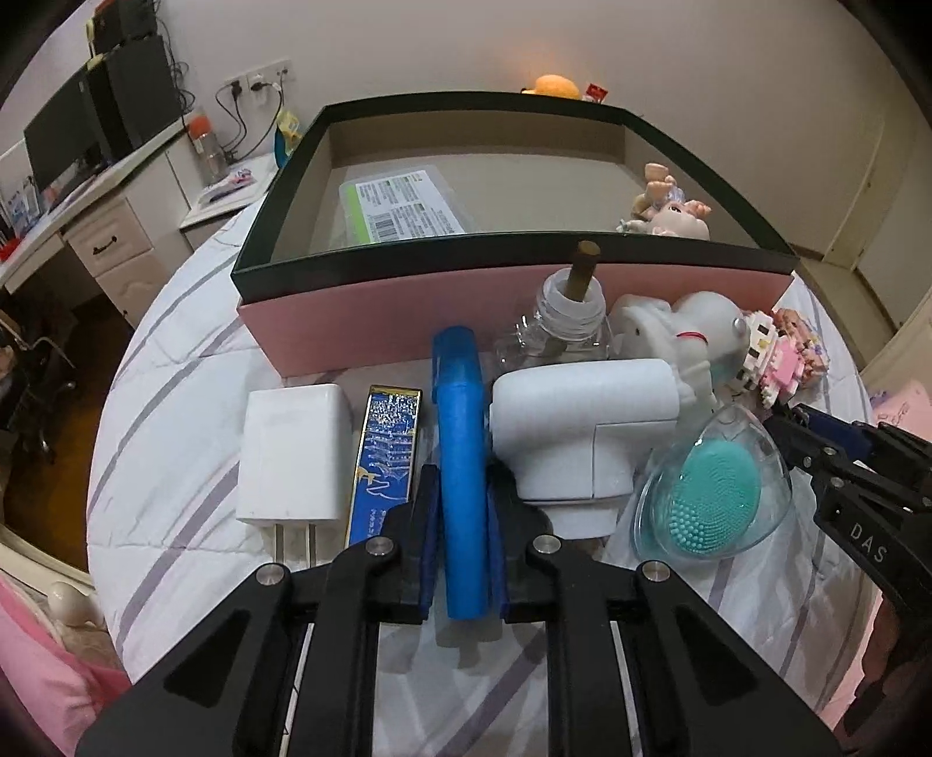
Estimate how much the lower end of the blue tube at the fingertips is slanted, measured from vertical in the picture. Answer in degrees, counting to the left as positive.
-3
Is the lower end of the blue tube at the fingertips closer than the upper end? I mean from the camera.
yes
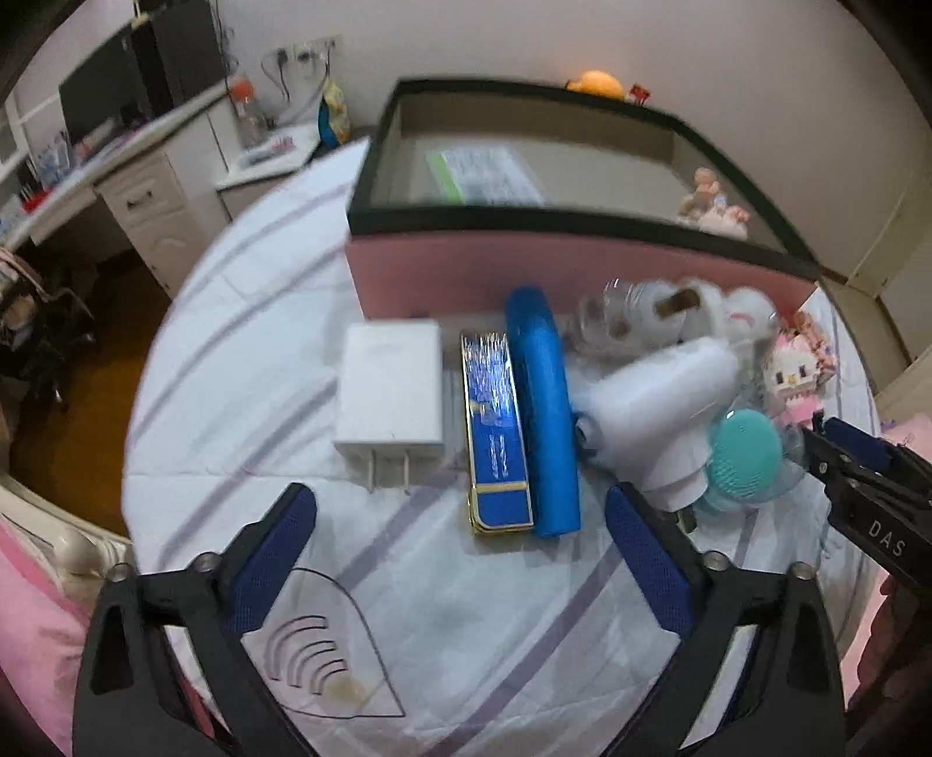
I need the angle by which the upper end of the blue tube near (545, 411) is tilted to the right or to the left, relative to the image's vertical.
left by 8 deg
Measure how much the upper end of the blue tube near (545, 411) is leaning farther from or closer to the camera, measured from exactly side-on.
farther by 27 deg
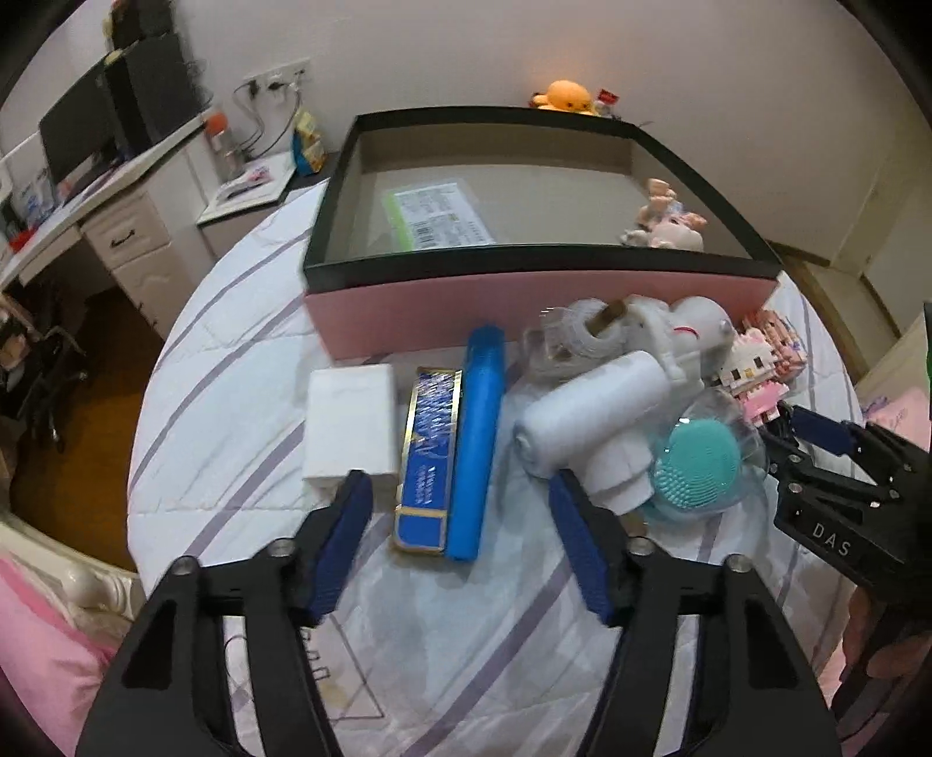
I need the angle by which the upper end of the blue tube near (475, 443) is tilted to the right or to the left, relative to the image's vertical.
right by 7 deg
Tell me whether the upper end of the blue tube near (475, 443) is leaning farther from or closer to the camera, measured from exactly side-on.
farther
